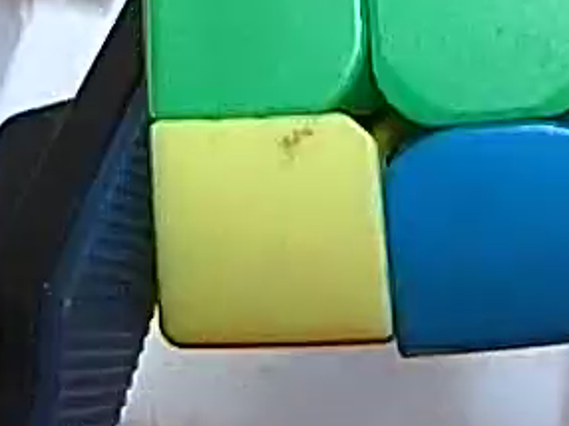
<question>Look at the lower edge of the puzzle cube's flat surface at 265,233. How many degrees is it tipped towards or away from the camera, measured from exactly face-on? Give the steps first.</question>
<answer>Normal (right, down, forward): x=-0.20, y=0.11, z=-0.97
Result: away by 8 degrees</answer>
